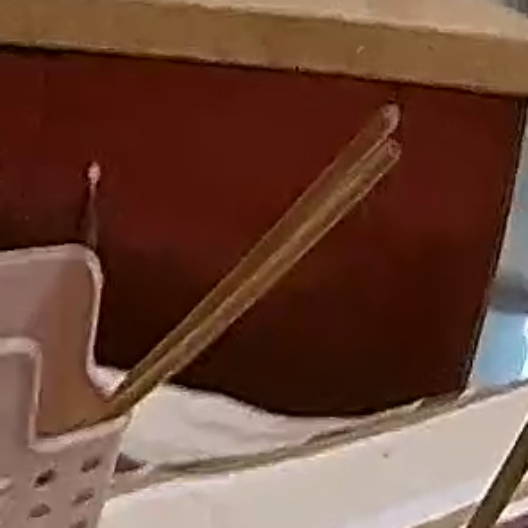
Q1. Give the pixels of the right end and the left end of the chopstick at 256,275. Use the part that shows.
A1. 405,118 and 96,422

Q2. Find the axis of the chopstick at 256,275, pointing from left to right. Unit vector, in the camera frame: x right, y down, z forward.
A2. [0.71, -0.67, -0.21]

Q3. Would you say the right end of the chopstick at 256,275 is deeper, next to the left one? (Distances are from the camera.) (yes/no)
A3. no

